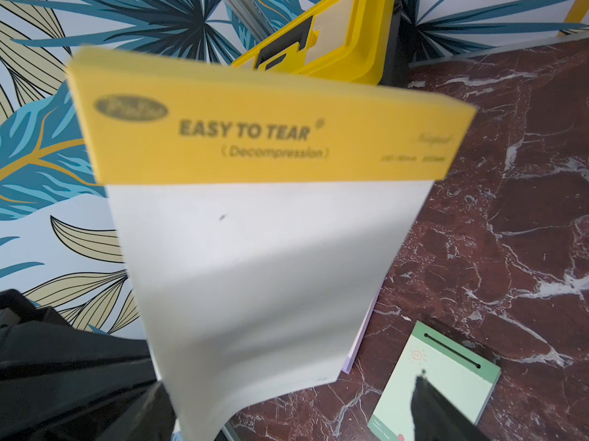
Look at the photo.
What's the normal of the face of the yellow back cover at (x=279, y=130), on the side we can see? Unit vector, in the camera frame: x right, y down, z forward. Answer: (0.28, 0.53, -0.80)
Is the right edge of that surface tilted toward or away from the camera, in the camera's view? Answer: Away from the camera
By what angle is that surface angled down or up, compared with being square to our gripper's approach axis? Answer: Down by 10°
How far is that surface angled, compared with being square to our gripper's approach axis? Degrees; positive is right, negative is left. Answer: 16
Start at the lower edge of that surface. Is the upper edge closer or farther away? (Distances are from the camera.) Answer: Closer
